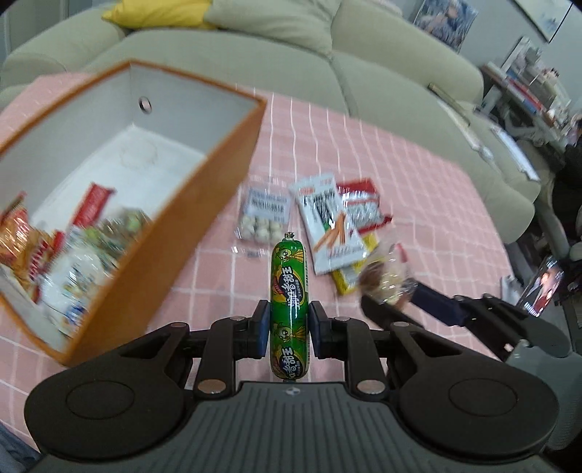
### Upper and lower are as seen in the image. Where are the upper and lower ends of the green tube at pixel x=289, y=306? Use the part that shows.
x=287, y=232 and x=291, y=379

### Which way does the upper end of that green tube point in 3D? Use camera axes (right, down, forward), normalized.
(-0.02, -0.93, 0.37)

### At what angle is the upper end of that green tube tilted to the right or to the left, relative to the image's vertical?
left by 1 degree

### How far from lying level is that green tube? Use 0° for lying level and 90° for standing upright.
11 degrees

